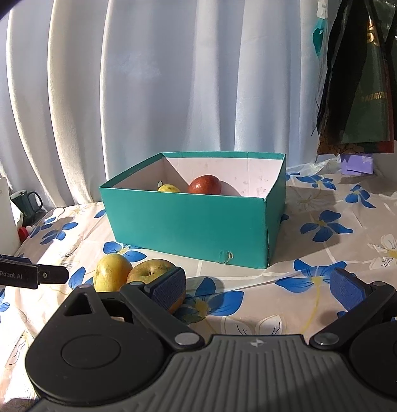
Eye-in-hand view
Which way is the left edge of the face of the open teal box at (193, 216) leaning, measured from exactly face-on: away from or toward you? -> Away.
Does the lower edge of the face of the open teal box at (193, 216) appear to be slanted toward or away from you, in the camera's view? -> Away.
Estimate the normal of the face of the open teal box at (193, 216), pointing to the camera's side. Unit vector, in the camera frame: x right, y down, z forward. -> x=-0.42, y=0.46, z=-0.78
